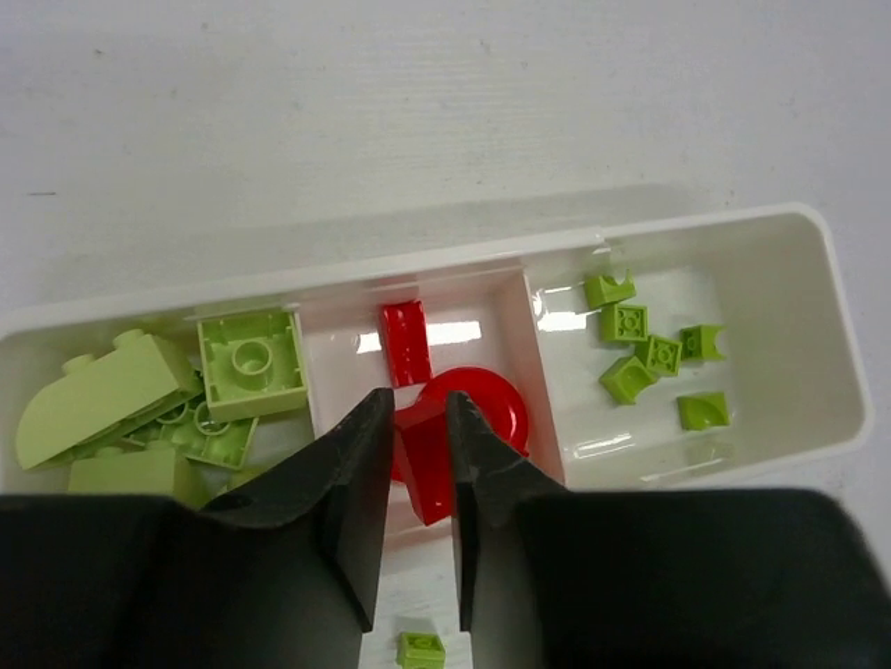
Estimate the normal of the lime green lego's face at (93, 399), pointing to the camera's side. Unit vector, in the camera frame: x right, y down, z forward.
(0.14, -0.14, -0.98)
